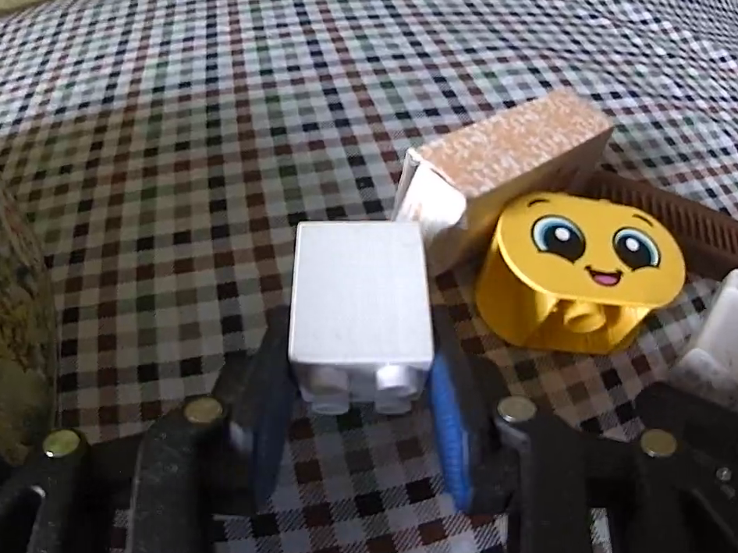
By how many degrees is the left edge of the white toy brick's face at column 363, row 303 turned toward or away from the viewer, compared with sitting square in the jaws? away by 1°
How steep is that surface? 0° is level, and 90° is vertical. 2°
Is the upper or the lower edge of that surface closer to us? lower
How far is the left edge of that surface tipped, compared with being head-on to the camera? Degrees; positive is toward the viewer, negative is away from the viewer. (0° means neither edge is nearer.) 1
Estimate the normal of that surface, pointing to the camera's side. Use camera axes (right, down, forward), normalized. [0.02, -0.52, -0.85]
